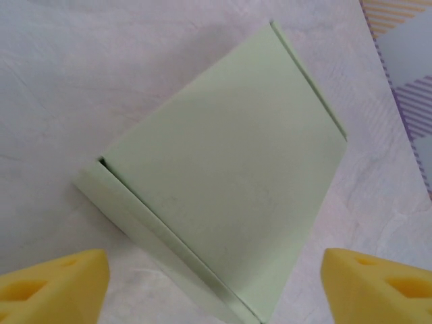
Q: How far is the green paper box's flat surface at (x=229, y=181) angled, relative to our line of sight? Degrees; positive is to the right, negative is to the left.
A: 37
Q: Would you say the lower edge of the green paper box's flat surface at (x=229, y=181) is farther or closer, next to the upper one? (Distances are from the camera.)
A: Closer.
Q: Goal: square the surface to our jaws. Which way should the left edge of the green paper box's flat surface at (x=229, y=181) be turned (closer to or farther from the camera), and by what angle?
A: Turn it 33 deg farther from the camera.
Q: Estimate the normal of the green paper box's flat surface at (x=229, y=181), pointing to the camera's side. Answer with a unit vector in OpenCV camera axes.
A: (0.56, -0.21, -0.80)
